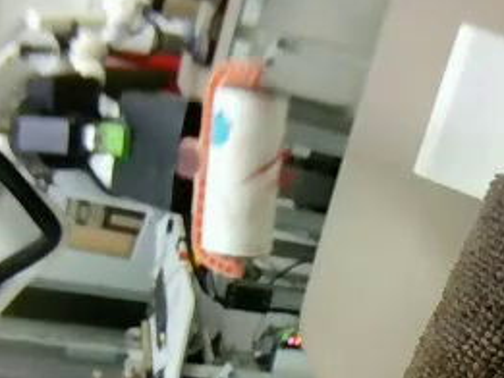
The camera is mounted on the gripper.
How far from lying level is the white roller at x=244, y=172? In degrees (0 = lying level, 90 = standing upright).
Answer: 9 degrees
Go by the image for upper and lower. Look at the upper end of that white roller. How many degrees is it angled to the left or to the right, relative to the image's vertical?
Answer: 5 degrees to the right
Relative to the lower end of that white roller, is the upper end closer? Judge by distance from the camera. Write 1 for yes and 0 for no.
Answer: 1
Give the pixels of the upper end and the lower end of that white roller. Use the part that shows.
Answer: x=252, y=90 and x=237, y=255
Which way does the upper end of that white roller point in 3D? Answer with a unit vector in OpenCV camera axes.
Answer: [0.09, -0.98, -0.19]
